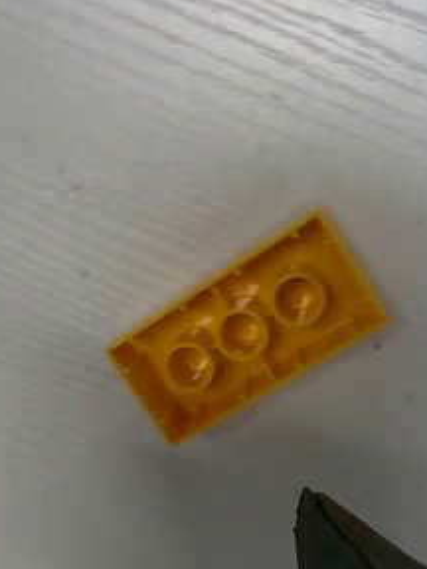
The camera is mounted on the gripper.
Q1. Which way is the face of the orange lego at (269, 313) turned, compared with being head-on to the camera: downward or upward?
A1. Downward.

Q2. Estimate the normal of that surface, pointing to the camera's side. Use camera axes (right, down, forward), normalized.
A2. x=-0.15, y=0.23, z=-0.96

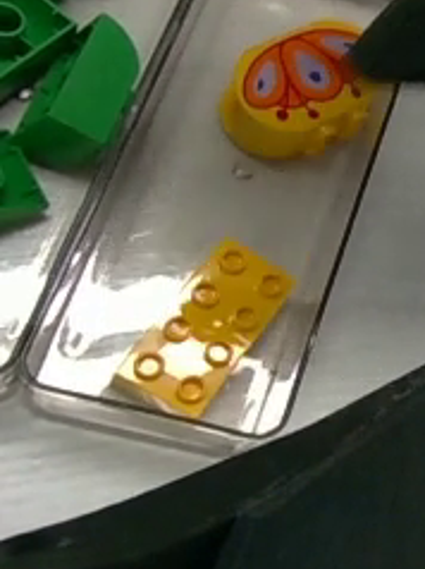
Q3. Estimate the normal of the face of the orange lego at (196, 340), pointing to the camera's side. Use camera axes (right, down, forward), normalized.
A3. x=0.05, y=-0.25, z=-0.97

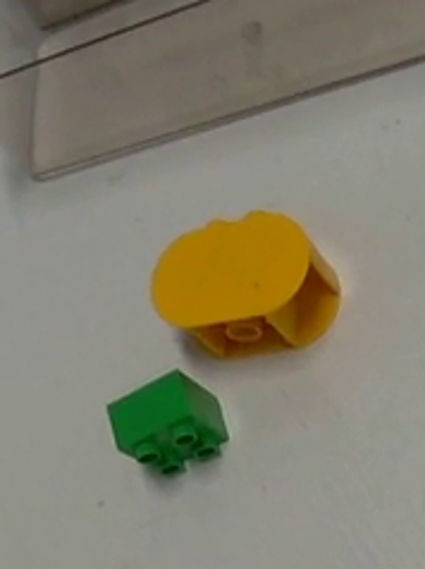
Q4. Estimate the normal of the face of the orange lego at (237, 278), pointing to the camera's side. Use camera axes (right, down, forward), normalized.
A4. x=-0.46, y=-0.42, z=-0.78

